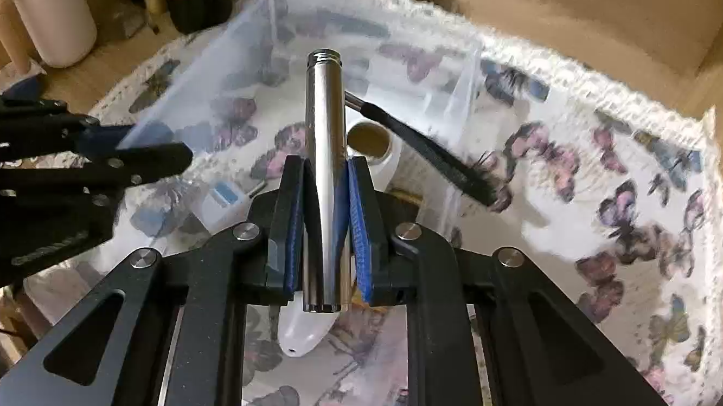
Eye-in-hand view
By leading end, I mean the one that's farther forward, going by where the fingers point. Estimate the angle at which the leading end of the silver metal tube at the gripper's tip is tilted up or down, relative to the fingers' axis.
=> 39 degrees up.
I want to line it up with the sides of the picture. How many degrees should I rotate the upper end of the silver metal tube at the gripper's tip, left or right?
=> Turn it 1 degree right.
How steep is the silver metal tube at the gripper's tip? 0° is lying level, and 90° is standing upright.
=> 8 degrees.
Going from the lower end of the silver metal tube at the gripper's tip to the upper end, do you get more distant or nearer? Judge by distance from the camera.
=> More distant.
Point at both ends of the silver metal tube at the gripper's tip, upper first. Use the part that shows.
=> (324,49) and (328,312)
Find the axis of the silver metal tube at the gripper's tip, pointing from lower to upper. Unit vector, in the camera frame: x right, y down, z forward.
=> (-0.06, -0.96, 0.28)
